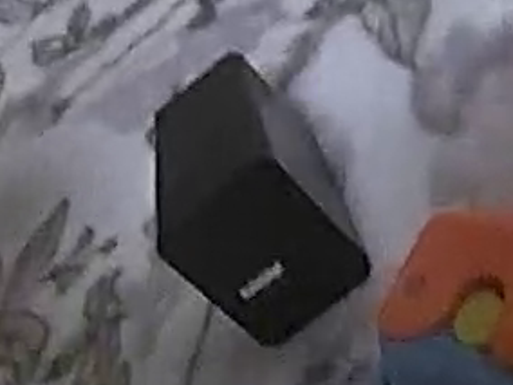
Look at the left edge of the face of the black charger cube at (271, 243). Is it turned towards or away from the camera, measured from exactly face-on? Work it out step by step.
Normal (right, down, forward): (0.12, 0.55, -0.82)
Result: Towards.
